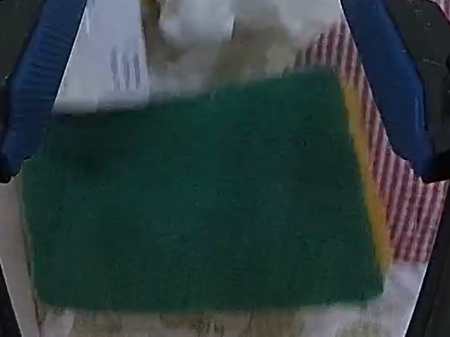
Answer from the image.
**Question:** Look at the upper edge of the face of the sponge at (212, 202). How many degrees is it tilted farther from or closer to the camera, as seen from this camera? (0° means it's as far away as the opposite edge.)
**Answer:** Closer by 8 degrees

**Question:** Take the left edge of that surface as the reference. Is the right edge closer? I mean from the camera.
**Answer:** Yes

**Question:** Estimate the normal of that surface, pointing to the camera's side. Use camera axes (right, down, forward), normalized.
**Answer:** (-0.29, 0.07, -0.95)

